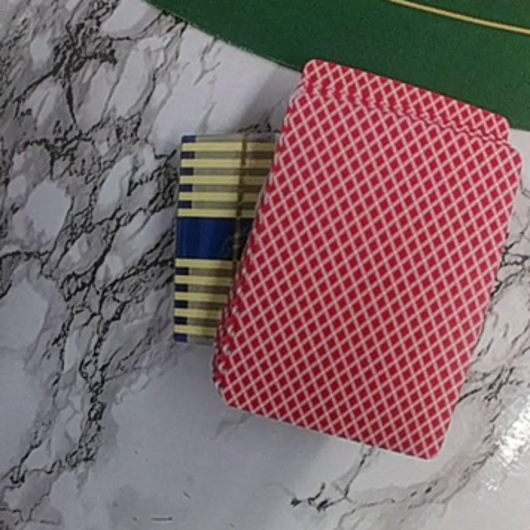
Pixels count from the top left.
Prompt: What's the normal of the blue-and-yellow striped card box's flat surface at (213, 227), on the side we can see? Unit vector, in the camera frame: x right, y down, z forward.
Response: (-0.18, 0.03, -0.98)

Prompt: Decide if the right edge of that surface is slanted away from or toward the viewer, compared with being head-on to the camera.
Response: Toward

